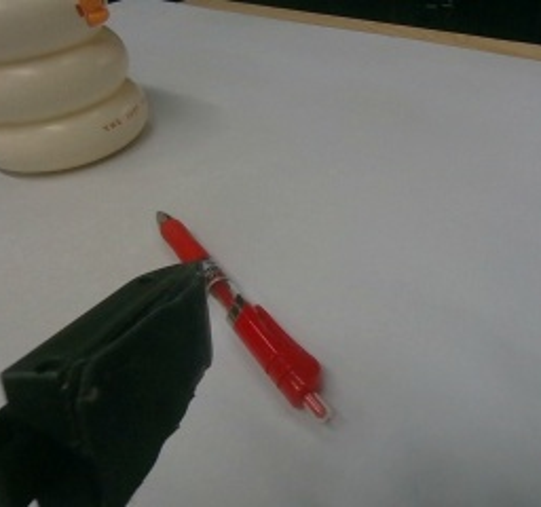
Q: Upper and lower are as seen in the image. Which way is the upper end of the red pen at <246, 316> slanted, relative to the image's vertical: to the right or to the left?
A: to the left
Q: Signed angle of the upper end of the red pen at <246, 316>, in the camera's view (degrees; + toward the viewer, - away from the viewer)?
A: -46
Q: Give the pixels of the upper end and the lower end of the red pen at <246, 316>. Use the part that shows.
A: <160, 211> and <329, 416>
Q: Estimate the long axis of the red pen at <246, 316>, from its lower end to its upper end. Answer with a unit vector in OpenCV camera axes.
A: [-0.49, -0.49, 0.72]
